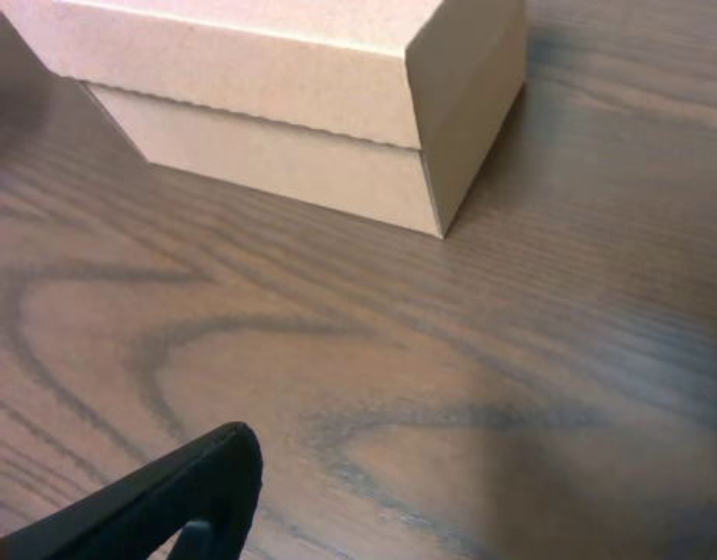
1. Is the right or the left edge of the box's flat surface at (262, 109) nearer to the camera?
Right.
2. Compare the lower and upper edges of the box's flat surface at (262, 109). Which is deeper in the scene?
Lower.
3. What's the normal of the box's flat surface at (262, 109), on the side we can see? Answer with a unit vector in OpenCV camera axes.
x=-0.46, y=0.82, z=-0.34
